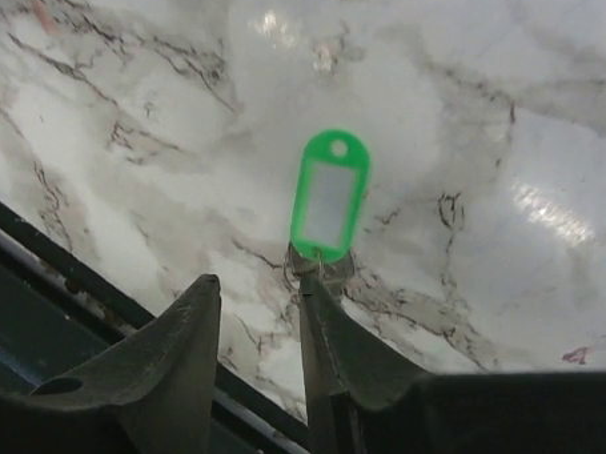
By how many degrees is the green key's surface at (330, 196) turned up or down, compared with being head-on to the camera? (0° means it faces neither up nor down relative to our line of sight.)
25° down
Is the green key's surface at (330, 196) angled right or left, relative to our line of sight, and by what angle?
15° left
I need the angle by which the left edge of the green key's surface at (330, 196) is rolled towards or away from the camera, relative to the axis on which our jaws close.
19° away
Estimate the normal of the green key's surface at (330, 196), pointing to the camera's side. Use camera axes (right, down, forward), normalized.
(-0.28, 0.46, -0.84)
